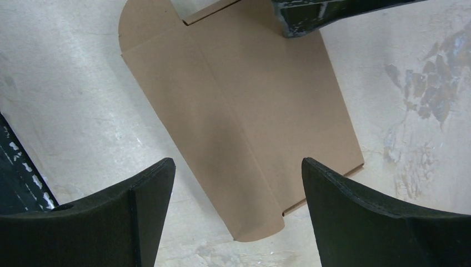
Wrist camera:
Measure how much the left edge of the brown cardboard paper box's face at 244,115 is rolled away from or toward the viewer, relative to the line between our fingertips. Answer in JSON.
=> {"direction": "toward", "degrees": 12}
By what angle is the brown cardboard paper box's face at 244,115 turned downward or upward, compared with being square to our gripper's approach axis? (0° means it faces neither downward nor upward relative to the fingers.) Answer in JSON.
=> {"direction": "up", "degrees": 39}
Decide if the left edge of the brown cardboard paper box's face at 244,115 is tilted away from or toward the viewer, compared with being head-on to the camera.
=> Toward
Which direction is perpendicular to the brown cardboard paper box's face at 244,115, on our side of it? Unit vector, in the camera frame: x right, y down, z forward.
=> x=0.19, y=0.20, z=-0.96
